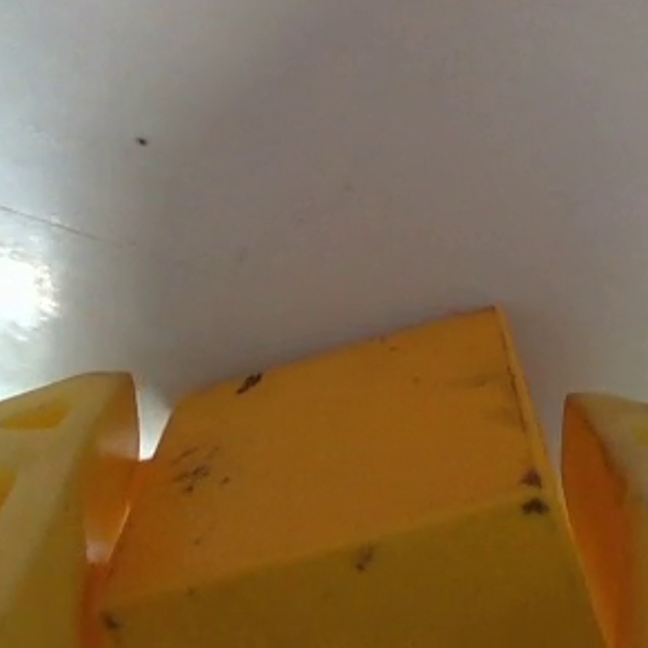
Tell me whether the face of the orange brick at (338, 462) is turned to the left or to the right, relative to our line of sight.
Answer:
To the left
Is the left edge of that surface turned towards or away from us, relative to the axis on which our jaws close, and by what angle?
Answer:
18 degrees away from us
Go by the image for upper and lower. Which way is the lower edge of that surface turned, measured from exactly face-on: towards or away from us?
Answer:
Towards us
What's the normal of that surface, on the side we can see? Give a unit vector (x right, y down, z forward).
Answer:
x=-0.32, y=-0.85, z=-0.42
